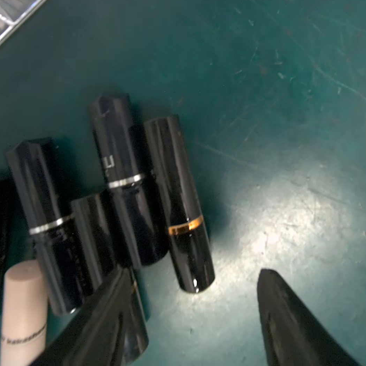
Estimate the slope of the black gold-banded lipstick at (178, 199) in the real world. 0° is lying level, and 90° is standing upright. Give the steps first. Ends: upper (159, 117); lower (200, 291)
Axis, lower to upper (right, down, forward): x=-0.24, y=-0.96, z=-0.16
Up: x=-0.03, y=0.22, z=-0.98
Result: 2 degrees
